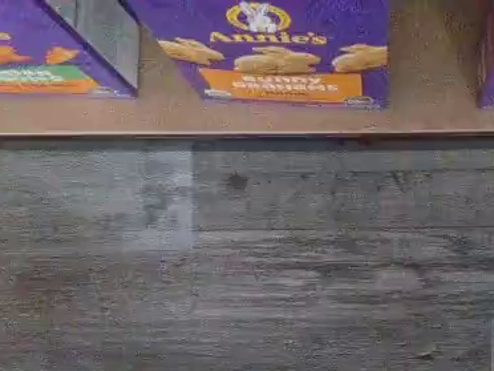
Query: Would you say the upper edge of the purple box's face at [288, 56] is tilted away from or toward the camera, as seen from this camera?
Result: Toward
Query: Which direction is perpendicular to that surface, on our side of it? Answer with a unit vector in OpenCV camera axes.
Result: [-0.04, 0.98, -0.17]
